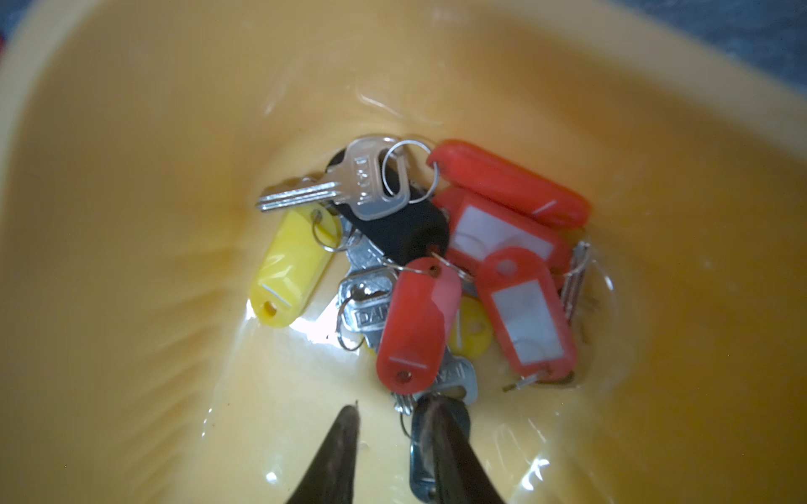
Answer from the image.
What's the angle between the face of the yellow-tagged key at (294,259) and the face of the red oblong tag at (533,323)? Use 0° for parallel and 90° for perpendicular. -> 5 degrees
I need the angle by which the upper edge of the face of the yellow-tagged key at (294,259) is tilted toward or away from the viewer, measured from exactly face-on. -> Toward the viewer by 17 degrees
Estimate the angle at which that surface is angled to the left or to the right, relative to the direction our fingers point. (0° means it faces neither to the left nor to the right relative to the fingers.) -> To the left by 6 degrees
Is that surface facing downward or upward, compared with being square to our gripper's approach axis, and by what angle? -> Upward by 13 degrees
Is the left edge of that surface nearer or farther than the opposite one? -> Farther
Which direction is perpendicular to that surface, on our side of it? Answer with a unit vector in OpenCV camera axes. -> (-0.09, 0.24, -0.97)
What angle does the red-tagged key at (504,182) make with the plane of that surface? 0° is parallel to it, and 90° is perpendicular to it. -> 0 degrees
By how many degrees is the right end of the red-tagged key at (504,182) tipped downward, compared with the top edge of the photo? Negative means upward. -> 25
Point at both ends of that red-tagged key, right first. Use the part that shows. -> (587,220) and (431,149)
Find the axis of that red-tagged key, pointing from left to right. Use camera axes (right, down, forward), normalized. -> (0.92, 0.40, 0.01)
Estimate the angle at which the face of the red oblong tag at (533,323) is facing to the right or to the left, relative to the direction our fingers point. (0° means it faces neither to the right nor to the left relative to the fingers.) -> To the left by 2 degrees
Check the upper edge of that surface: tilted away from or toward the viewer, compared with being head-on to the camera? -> Toward the viewer
